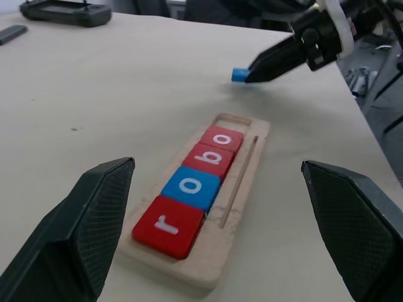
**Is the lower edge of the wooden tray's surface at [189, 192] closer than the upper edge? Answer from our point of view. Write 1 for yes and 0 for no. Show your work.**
Normal (right, down, forward): [0.06, -0.81, -0.58]
Result: 1

